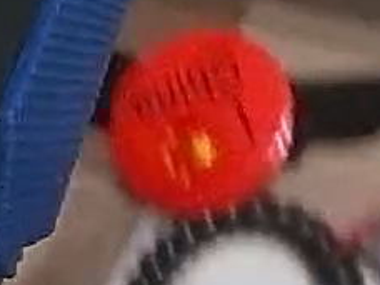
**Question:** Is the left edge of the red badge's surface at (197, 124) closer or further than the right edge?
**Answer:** Further

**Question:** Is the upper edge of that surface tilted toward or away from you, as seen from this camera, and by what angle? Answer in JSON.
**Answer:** {"direction": "away", "degrees": 22}

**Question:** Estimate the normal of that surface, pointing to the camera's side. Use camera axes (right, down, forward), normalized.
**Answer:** x=-0.42, y=-0.32, z=-0.85

